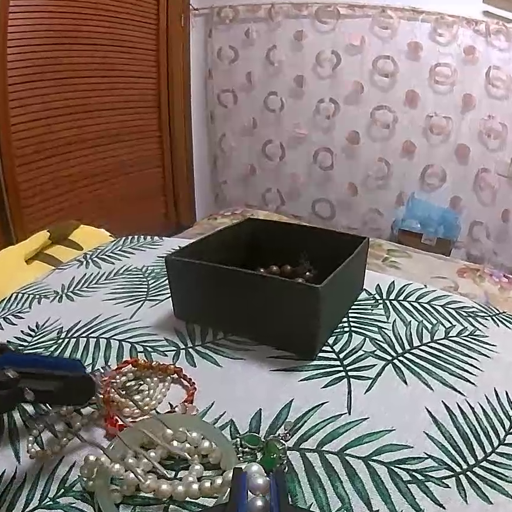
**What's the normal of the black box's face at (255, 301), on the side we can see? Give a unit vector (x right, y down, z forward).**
x=-0.49, y=0.33, z=-0.80

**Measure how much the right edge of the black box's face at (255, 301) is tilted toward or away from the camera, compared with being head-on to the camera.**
Toward by 33 deg.

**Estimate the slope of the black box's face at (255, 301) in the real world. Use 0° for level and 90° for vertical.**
89 deg.

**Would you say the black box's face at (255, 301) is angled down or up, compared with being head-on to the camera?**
Down.

